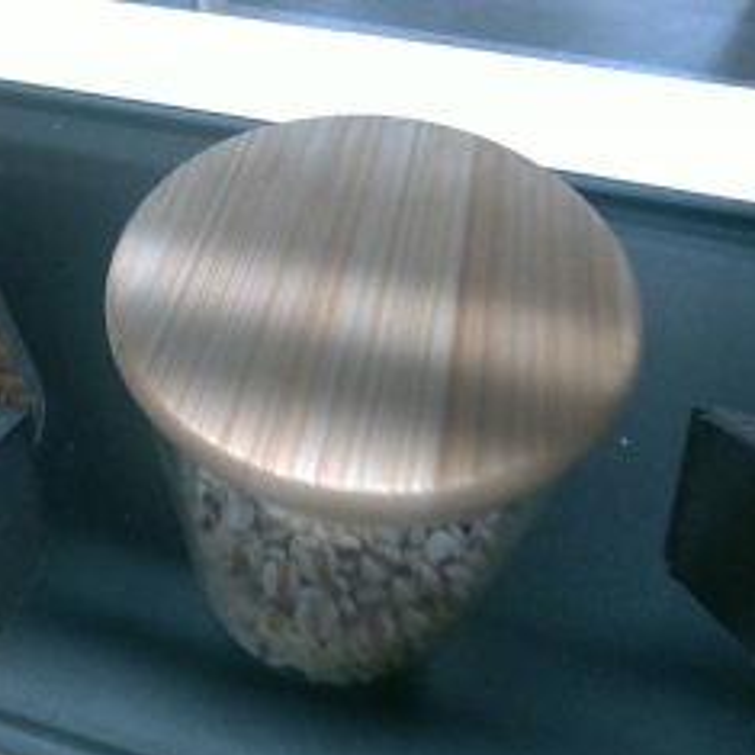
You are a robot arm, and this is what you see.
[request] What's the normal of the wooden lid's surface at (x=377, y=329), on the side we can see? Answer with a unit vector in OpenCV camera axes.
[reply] (0.10, -0.57, -0.81)
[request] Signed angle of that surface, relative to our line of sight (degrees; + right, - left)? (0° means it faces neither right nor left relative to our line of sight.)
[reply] 7
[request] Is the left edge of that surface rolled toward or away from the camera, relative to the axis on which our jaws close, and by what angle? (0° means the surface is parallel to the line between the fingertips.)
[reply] away from the camera by 1°
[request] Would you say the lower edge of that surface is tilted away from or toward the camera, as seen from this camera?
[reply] toward the camera
